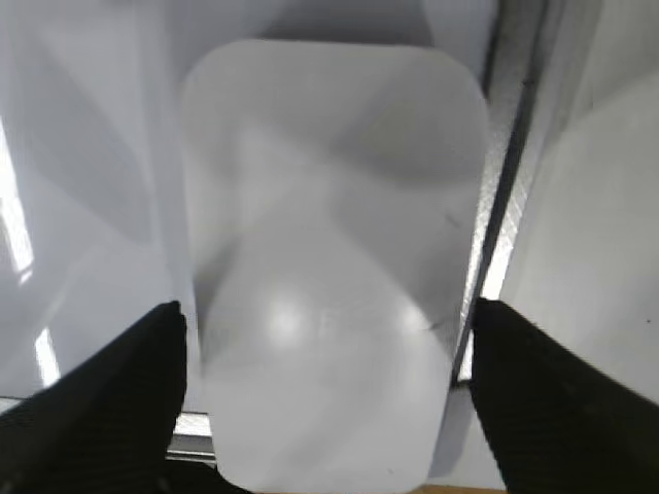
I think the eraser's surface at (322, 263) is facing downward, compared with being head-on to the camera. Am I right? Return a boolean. True
